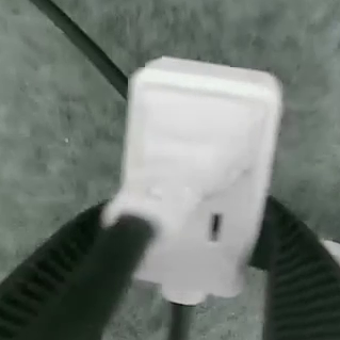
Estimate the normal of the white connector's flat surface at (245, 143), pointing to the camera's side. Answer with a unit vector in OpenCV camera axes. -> [-0.11, 0.34, -0.93]
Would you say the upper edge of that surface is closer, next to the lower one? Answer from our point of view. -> Yes.
